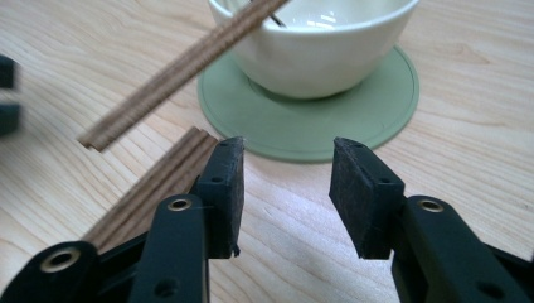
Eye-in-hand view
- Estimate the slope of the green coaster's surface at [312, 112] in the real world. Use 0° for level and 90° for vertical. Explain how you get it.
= Normal (right, down, forward): (-0.06, -0.58, -0.82)
Up: (-0.06, -0.59, -0.80)
Result: 1 degree
